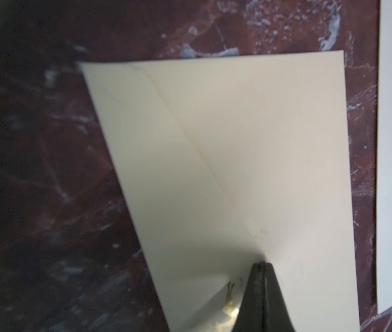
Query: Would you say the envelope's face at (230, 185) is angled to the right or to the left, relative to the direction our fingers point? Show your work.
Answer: Normal (right, down, forward): (0.02, 0.15, -0.99)
Fingers: (0.29, -0.45, 0.84)
Result: right
